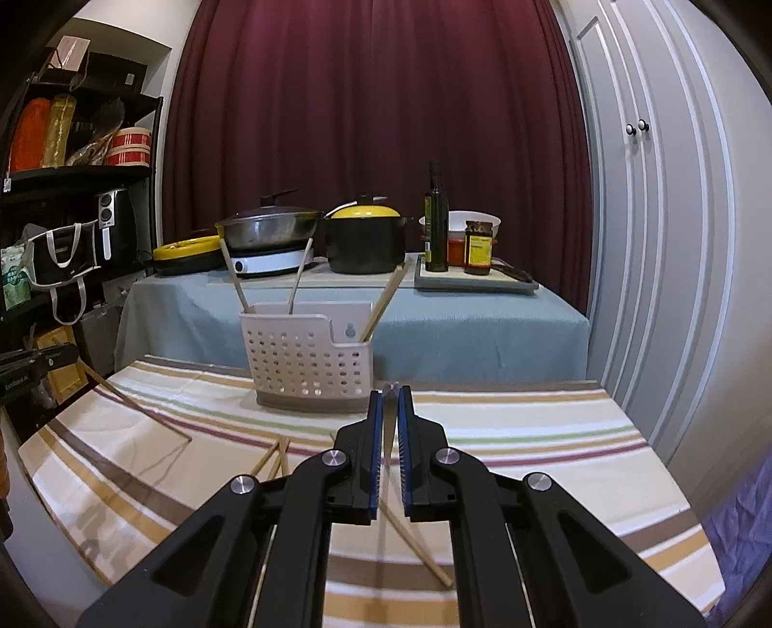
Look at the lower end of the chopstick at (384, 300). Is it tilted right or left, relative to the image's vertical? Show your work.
Ends: lower (361, 343); upper (408, 257)
Result: Left
